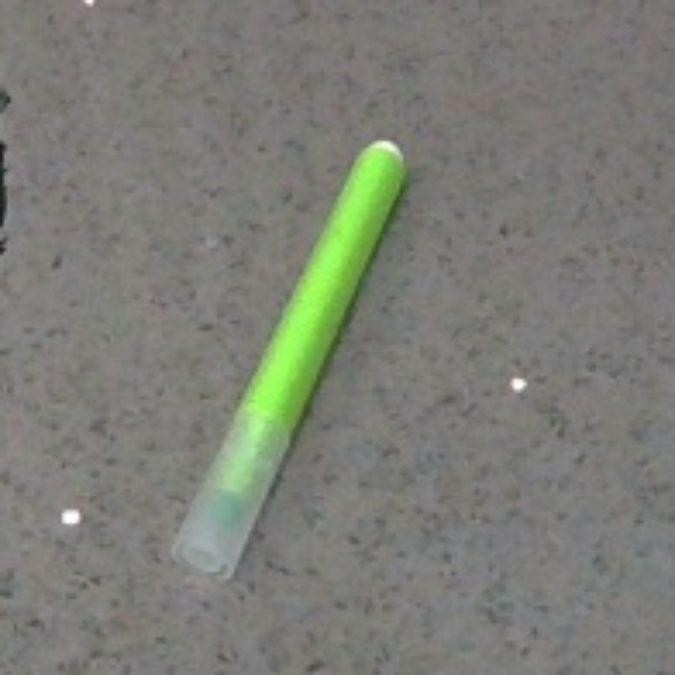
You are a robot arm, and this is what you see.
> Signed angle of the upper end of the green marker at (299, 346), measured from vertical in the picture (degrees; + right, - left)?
24
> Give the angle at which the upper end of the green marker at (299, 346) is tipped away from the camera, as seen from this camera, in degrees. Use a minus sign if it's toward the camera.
29
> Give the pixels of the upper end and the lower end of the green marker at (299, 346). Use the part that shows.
(391, 143) and (197, 569)
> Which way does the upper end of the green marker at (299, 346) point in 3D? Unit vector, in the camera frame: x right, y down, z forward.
x=0.35, y=-0.80, z=0.49
